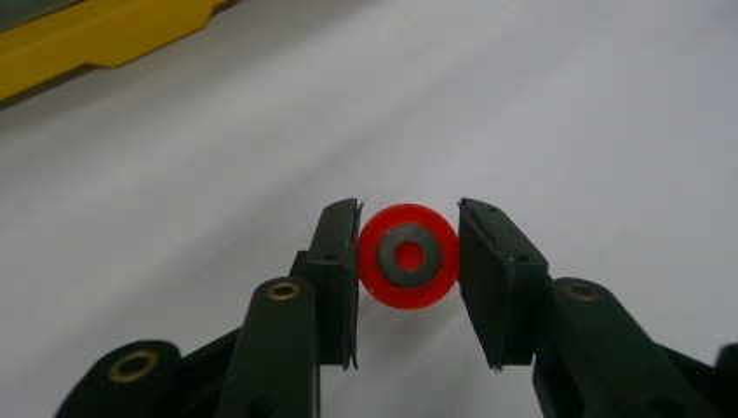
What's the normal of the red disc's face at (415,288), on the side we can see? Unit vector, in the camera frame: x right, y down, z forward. (-0.01, -0.08, -1.00)
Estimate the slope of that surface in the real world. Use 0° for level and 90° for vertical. 23°
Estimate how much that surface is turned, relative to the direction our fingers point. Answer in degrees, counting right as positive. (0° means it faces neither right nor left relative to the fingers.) -1
